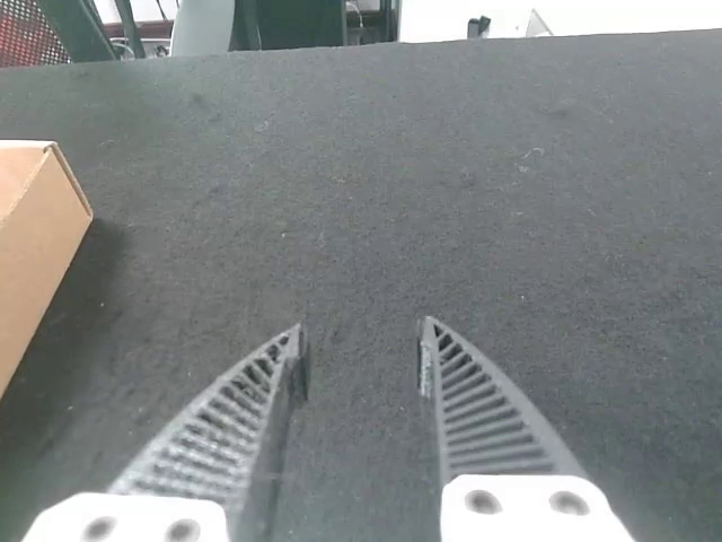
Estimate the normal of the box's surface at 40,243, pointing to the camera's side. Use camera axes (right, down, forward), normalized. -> [1.00, 0.00, 0.00]
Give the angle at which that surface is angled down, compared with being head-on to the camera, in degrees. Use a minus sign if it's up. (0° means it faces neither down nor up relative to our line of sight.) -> -1
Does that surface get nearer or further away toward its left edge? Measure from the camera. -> nearer
